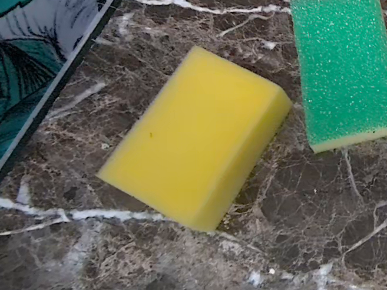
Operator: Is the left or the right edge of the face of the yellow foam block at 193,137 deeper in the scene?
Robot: The left edge.
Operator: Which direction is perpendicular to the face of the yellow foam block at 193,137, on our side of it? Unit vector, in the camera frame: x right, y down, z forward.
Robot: (-0.45, -0.32, -0.84)
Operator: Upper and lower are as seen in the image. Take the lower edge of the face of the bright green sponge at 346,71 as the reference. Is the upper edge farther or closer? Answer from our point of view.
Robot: Farther.
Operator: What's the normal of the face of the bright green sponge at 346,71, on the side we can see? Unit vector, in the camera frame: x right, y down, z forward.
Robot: (-0.44, -0.31, -0.84)
